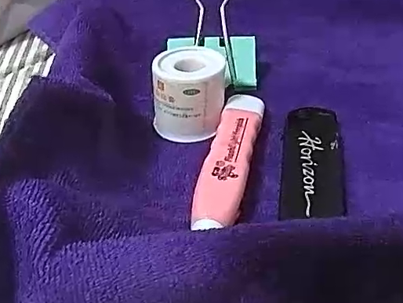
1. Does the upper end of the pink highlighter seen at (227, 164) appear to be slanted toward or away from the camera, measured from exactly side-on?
away from the camera
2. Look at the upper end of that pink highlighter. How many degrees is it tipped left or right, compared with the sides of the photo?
right by 16 degrees
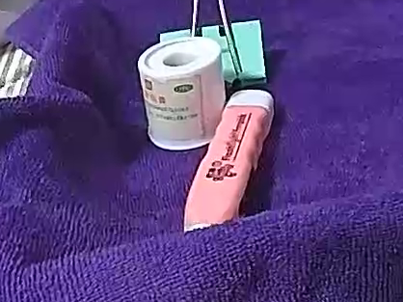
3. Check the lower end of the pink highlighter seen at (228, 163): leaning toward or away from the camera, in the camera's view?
toward the camera
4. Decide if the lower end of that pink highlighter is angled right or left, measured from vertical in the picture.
left
